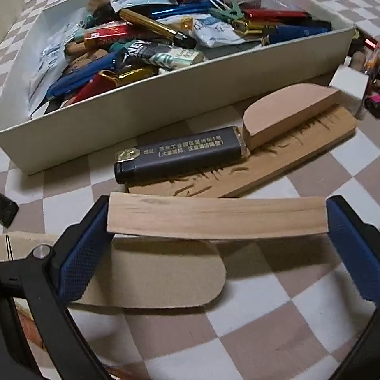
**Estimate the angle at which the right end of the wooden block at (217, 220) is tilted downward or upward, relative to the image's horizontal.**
Down by 2°

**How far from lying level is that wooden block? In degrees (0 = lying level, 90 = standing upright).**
4°

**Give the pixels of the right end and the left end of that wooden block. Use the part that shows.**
(327, 217) and (108, 210)

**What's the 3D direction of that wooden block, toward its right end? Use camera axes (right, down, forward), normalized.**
[1.00, 0.06, -0.06]

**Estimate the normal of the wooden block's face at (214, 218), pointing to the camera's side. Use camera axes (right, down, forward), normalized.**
[-0.04, -0.29, -0.96]

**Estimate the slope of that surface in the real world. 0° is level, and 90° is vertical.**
10°

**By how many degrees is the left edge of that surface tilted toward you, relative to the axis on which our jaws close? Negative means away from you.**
3

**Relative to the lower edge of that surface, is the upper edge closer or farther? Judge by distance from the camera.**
Farther

